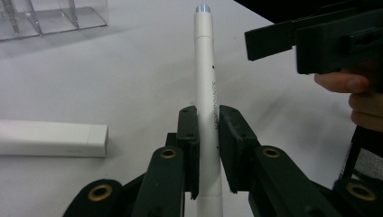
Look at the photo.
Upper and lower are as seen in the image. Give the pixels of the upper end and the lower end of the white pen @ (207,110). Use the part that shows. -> (201,4) and (213,216)
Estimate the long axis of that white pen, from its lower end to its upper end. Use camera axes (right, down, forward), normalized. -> x=-0.03, y=-0.96, z=0.29
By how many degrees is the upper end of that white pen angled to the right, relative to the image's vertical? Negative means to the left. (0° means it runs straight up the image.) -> -3
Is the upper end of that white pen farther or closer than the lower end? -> farther
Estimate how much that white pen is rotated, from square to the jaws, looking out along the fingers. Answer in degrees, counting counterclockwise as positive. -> 2
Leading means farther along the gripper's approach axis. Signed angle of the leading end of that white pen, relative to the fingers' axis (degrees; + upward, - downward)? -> 56
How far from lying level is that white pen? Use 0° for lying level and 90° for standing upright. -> 24°
